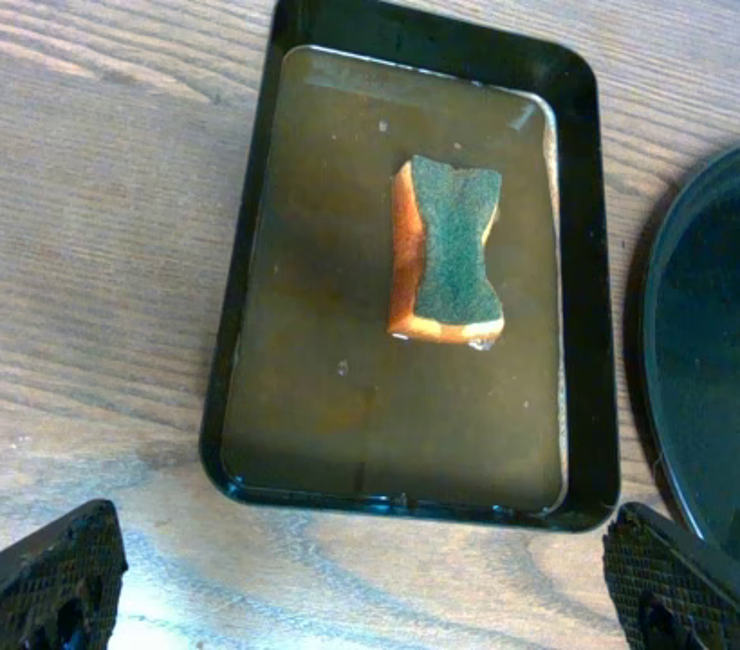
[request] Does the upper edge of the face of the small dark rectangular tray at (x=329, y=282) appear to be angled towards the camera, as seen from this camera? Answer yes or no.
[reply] no
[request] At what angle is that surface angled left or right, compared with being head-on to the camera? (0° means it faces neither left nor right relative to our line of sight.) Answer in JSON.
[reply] {"direction": "right", "degrees": 9}
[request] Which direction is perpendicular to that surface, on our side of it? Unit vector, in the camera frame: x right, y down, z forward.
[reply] (0.21, -0.29, -0.93)
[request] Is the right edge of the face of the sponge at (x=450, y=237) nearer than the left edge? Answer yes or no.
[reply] no
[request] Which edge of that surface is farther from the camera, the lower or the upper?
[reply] upper
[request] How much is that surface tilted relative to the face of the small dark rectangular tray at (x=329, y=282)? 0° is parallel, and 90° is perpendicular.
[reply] 2 degrees
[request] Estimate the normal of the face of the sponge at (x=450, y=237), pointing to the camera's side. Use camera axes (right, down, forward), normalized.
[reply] (0.18, -0.31, -0.93)
